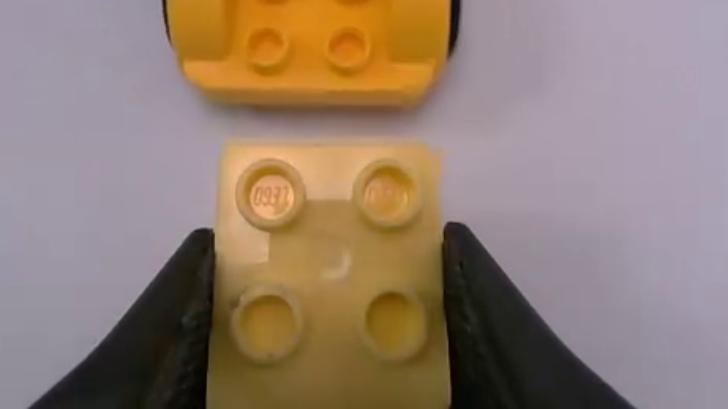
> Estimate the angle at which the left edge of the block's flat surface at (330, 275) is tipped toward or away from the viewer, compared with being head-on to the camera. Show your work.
Normal (right, down, forward): (0.07, -0.09, -0.99)
Result: 1 deg toward the viewer.
